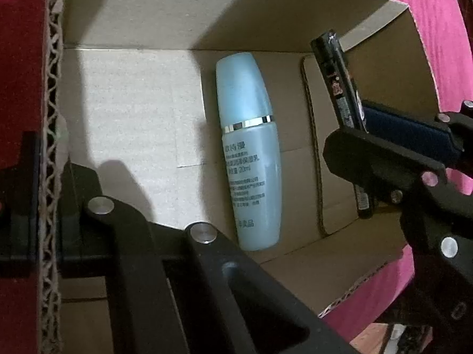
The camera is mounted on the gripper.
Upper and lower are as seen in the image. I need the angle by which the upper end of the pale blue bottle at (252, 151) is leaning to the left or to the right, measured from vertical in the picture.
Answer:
left by 7 degrees
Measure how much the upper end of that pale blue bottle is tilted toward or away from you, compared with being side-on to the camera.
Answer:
toward by 7 degrees
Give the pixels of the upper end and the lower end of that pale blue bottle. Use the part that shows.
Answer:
(234, 54) and (257, 250)
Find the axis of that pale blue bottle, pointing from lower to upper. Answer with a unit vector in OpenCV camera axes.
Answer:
x=-0.14, y=-0.98, z=-0.17
